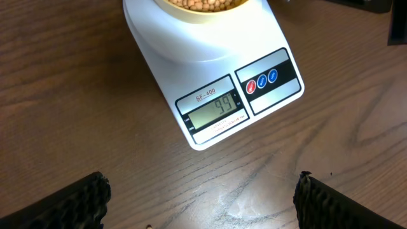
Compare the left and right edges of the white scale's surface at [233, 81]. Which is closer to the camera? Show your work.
Normal (right, down, forward): x=0.18, y=0.06, z=-0.98
Result: The left edge.
